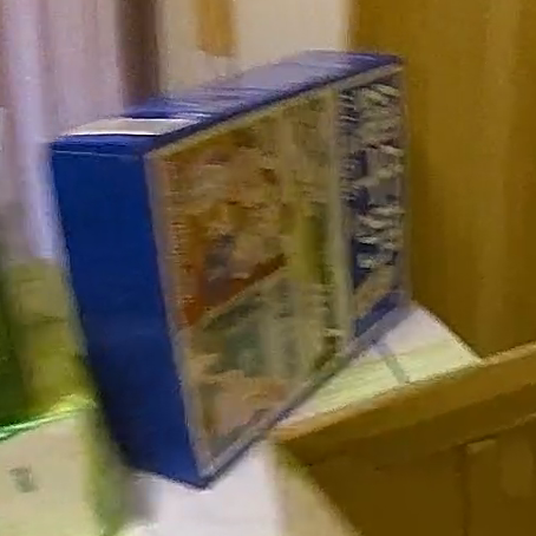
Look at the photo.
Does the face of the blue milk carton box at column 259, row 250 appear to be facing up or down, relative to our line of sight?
Down.
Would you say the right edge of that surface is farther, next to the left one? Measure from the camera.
Yes.
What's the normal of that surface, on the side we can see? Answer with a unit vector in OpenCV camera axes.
x=0.79, y=0.13, z=-0.59
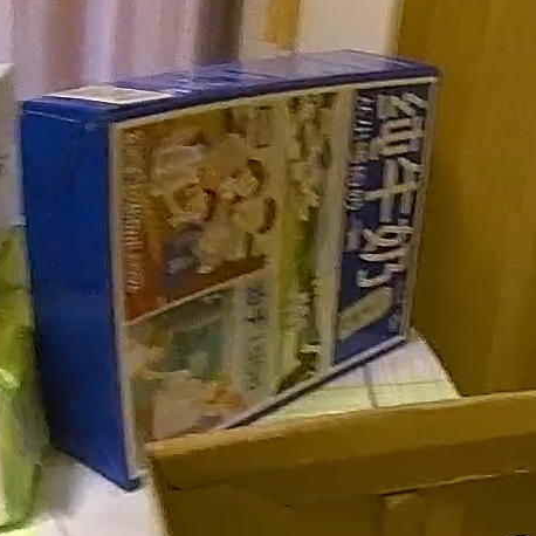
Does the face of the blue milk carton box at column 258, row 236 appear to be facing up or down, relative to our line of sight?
Down.
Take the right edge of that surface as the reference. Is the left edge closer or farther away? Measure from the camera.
Closer.
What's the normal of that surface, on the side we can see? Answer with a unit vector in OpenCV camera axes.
x=0.70, y=0.26, z=-0.66
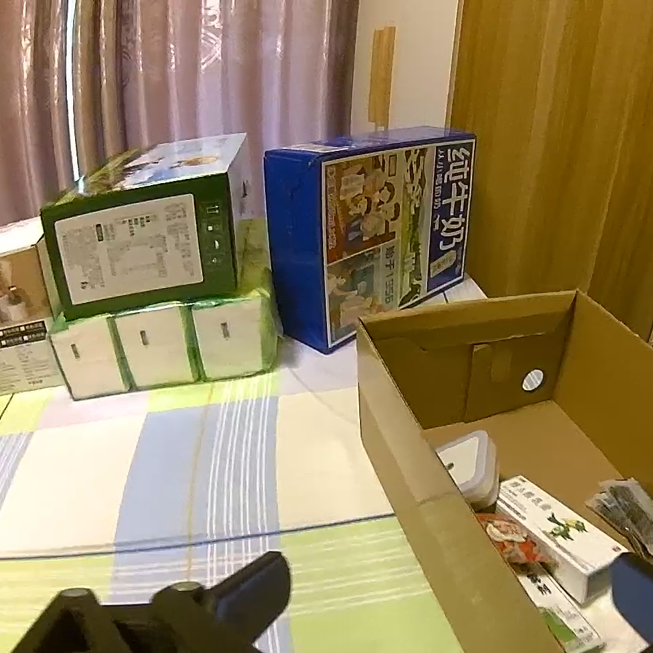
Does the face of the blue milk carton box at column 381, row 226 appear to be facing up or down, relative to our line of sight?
Down.
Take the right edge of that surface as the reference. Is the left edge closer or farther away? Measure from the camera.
Closer.
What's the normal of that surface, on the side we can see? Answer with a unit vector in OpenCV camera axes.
x=0.68, y=0.31, z=-0.66
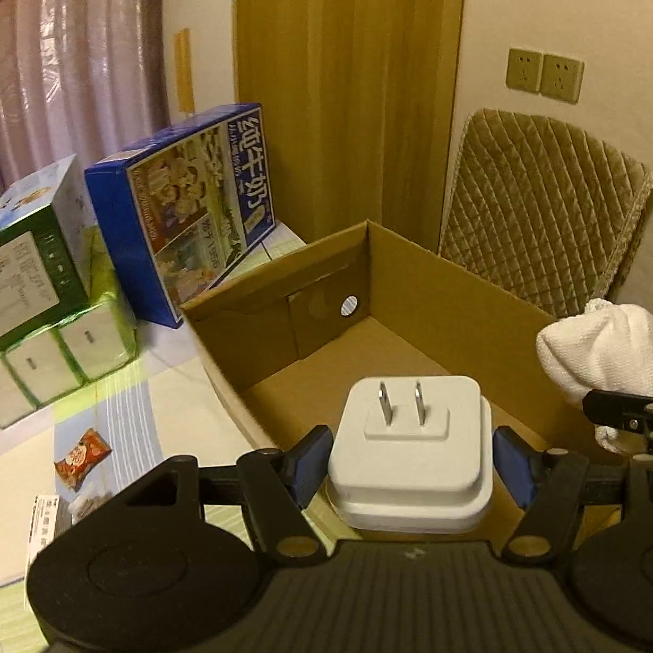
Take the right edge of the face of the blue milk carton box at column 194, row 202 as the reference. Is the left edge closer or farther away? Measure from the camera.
Closer.
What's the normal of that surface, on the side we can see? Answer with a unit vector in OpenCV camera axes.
x=0.91, y=0.18, z=-0.37
